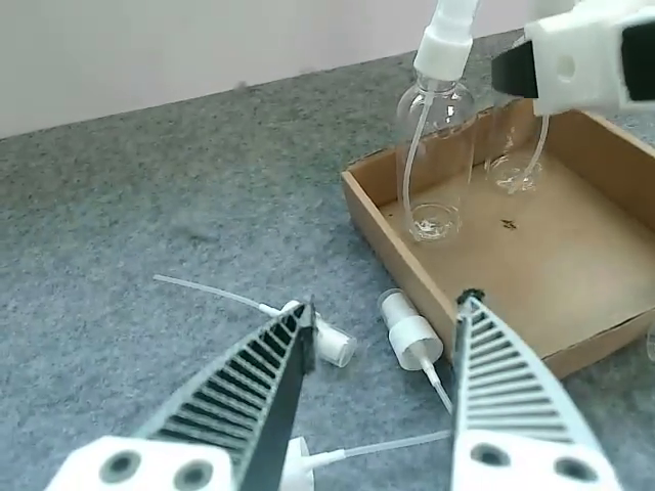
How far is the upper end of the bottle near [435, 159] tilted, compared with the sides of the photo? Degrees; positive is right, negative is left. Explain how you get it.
Ends: upper [440, 70]; lower [430, 241]
Result: 3
